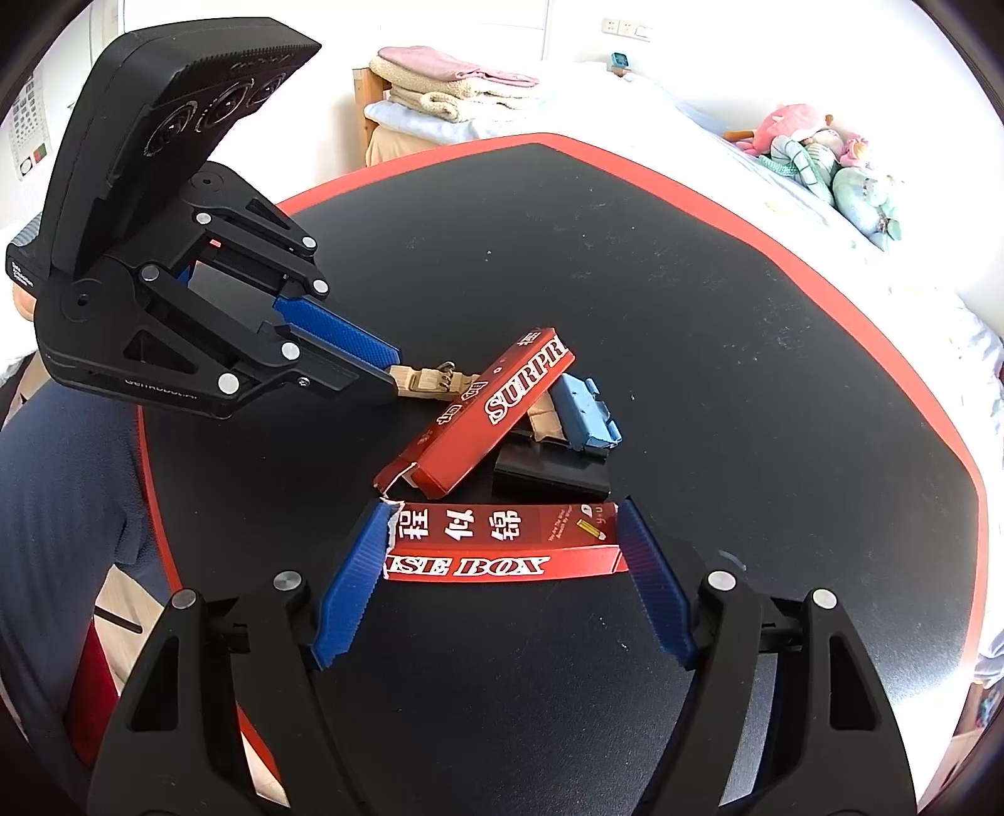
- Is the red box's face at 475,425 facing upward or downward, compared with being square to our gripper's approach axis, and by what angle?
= 27° up
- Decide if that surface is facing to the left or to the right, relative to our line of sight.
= right
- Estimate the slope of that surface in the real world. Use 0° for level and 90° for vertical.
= 30°
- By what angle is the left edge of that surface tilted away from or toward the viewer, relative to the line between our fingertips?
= 24° toward
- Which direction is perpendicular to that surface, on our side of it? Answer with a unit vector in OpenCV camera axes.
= [0.41, -0.20, -0.89]
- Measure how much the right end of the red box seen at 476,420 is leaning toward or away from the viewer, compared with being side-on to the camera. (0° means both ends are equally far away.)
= 23° away
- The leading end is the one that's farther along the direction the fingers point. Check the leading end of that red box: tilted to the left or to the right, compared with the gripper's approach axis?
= right
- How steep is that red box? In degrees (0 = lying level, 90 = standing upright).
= 3°
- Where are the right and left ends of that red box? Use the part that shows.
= 561,337 and 391,503
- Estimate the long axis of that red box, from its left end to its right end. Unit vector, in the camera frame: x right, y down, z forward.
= [0.65, -0.64, 0.42]
